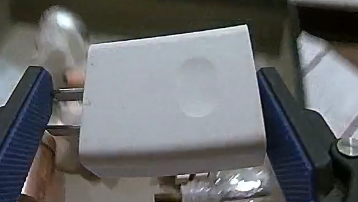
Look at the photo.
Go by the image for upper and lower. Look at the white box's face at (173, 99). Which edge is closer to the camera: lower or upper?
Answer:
The lower edge.
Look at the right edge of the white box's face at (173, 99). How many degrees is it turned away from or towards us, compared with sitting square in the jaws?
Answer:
11 degrees towards us.
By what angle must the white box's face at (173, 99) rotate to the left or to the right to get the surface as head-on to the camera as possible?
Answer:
Turn it 9 degrees to the right.
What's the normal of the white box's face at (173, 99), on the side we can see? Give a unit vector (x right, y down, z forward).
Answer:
x=-0.13, y=-0.39, z=-0.91
